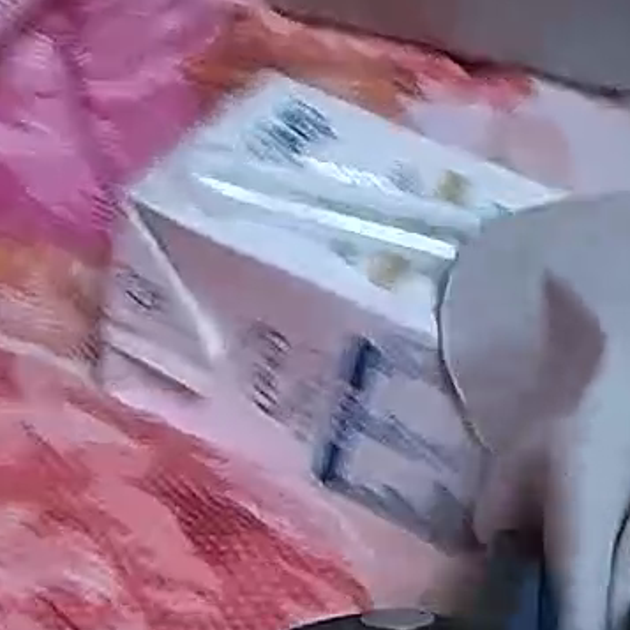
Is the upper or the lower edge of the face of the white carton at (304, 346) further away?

the lower edge

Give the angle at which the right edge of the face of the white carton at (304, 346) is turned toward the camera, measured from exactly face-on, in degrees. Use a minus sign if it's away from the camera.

25

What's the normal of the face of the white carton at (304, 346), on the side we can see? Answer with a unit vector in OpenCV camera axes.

[-0.38, 0.38, -0.84]

